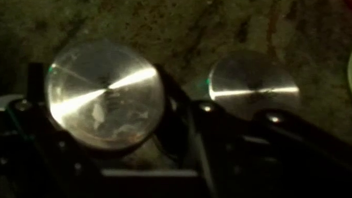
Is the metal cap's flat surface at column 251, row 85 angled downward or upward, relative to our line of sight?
up
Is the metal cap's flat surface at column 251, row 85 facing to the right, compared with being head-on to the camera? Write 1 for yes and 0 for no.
1
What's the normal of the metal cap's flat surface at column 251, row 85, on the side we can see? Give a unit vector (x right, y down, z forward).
(0.29, -0.28, -0.92)
